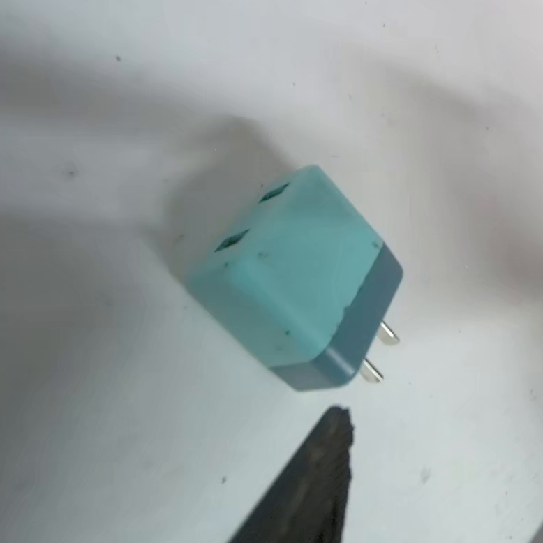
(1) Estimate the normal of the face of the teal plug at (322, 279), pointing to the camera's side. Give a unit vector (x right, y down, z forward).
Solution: (0.54, -0.15, -0.83)
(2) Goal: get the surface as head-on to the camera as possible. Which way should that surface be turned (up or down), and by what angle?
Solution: Turn it 10° down.
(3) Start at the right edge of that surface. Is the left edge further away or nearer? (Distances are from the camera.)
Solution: Nearer.
